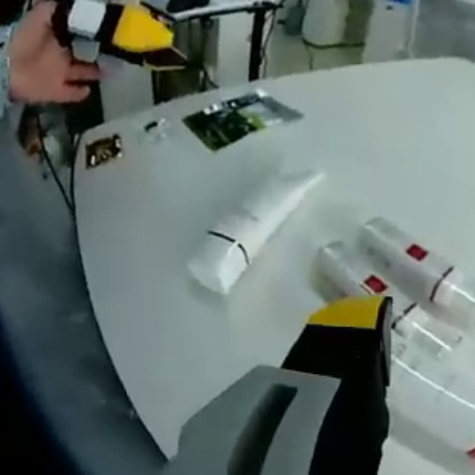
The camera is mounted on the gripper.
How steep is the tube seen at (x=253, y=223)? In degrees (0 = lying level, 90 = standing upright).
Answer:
6 degrees.
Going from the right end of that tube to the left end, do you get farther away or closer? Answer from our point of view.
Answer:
Closer.
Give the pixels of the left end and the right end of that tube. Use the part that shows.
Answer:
(x=195, y=281) and (x=316, y=168)
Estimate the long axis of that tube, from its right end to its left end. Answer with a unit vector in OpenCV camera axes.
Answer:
[-0.62, 0.55, -0.56]
